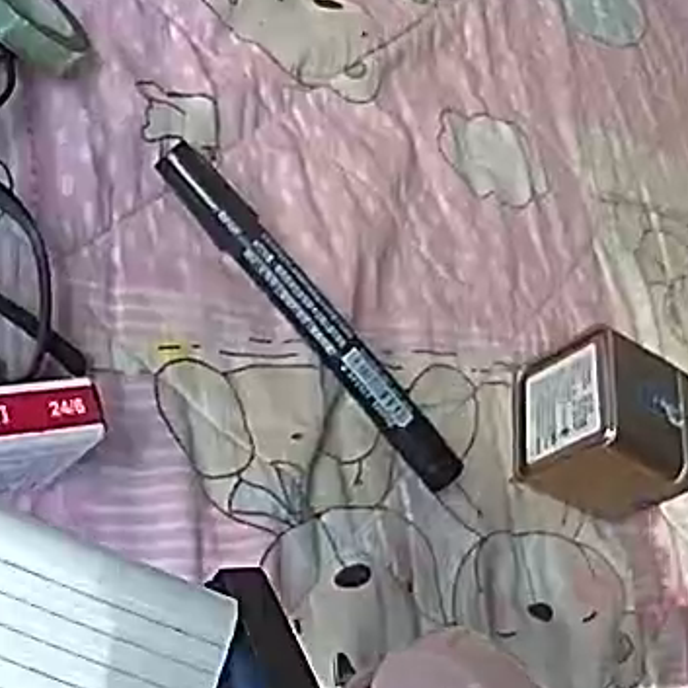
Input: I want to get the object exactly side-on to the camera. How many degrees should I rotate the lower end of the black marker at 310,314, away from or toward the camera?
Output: Turn it 5° toward the camera.
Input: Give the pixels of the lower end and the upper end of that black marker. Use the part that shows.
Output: 452,484 and 162,146
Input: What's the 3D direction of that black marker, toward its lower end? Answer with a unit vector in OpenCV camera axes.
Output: x=0.65, y=0.75, z=0.12
